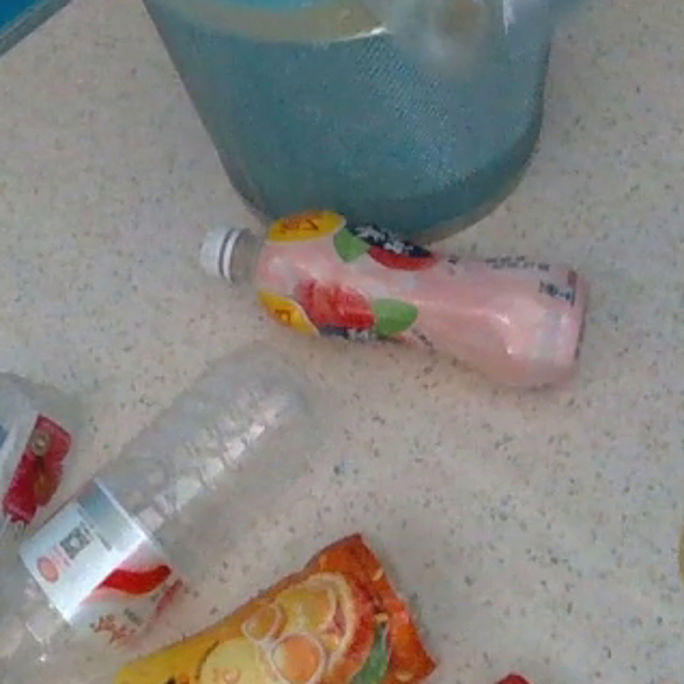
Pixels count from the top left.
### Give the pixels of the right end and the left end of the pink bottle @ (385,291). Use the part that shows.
(581,339) and (202,246)

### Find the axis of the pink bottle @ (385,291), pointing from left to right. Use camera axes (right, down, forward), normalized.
(0.94, 0.25, -0.23)

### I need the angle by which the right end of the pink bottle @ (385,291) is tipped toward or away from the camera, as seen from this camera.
Toward the camera by 12°

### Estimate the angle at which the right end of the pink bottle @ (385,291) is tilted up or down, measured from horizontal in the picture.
Down by 14°

